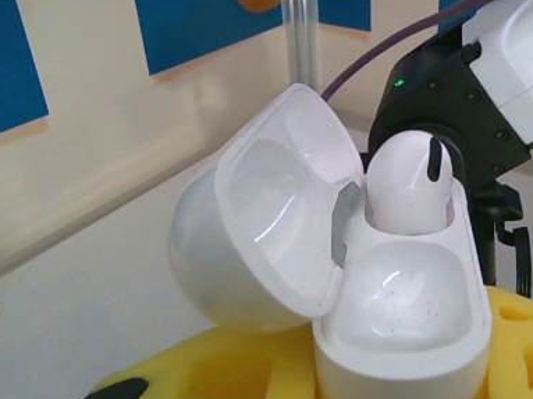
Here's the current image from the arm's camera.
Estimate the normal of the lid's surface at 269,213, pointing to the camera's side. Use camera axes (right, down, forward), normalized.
(0.70, -0.53, -0.47)
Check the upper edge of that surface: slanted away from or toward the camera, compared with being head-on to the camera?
away
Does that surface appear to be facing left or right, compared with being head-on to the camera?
right
